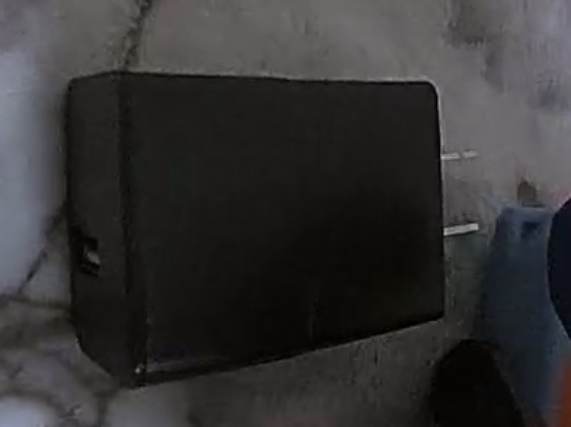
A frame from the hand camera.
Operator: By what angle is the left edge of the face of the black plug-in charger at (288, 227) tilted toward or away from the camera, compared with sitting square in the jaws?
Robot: toward the camera by 21 deg
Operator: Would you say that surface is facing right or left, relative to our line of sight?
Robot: right
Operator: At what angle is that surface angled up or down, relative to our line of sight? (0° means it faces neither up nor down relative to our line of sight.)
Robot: down by 5 deg
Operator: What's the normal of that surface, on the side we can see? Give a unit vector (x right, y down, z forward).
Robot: [0.43, 0.07, -0.90]
